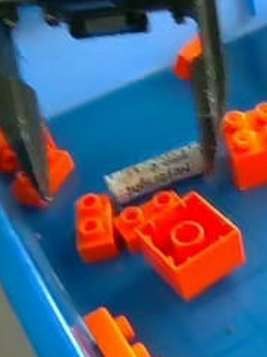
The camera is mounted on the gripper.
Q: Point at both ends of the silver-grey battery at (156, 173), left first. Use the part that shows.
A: (109, 190) and (203, 155)
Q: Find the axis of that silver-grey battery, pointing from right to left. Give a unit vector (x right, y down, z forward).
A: [-0.93, 0.37, -0.06]
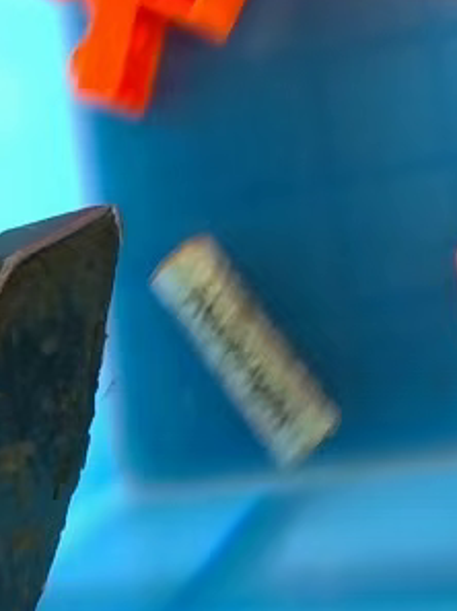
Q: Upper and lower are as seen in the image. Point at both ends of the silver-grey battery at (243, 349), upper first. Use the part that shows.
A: (171, 253) and (317, 447)
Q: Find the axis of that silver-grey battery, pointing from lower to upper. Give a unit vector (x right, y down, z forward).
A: [-0.60, -0.79, 0.13]
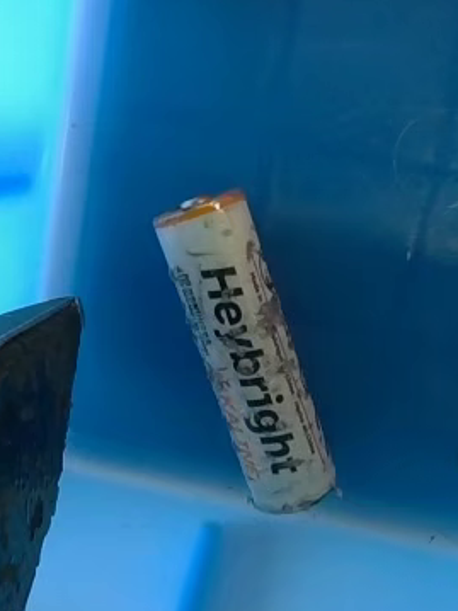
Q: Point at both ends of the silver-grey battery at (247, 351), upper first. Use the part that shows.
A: (193, 199) and (304, 508)
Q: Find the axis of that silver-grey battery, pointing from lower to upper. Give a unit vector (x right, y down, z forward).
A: [-0.33, -0.93, -0.17]
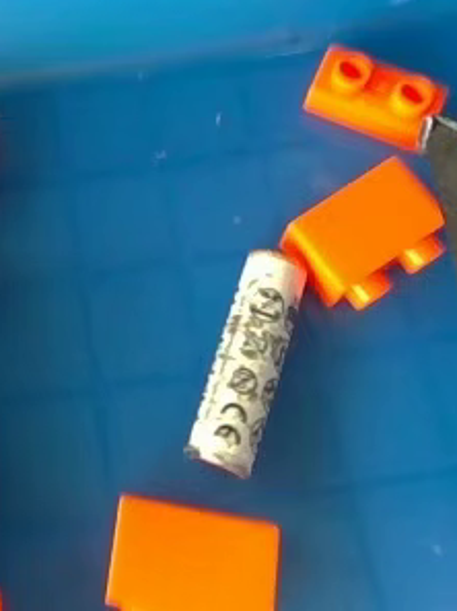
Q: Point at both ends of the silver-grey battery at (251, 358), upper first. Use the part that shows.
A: (281, 253) and (219, 469)
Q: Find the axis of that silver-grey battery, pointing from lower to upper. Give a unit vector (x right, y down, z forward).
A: [0.29, -0.90, 0.32]
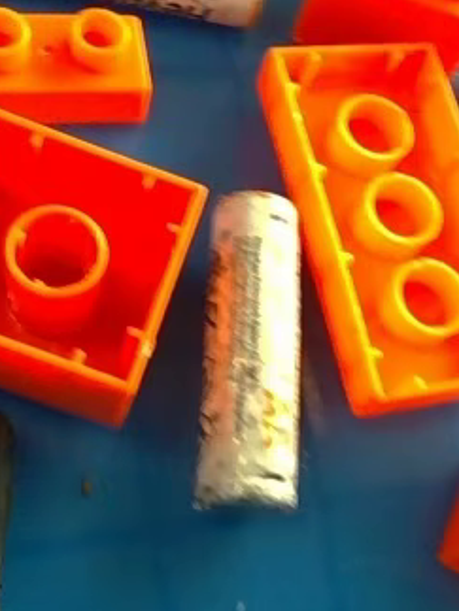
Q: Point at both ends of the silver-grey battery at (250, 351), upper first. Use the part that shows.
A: (257, 191) and (243, 511)
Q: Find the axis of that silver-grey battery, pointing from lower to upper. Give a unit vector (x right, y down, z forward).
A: [0.05, -0.91, 0.41]
